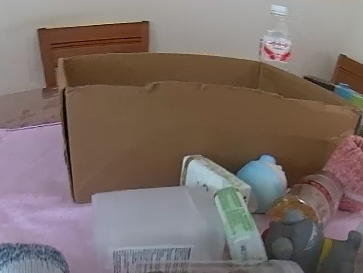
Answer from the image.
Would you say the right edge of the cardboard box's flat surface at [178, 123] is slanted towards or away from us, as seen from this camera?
away
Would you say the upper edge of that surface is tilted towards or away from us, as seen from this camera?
towards
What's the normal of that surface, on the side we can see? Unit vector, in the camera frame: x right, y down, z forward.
x=0.27, y=0.39, z=-0.88
